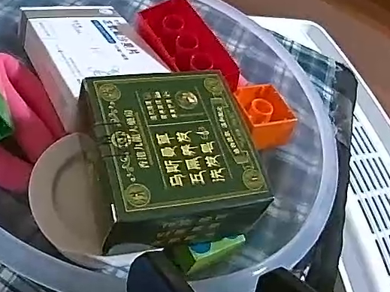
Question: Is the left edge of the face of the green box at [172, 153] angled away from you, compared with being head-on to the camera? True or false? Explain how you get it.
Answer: Normal (right, down, forward): (0.31, -0.57, -0.76)
Result: False

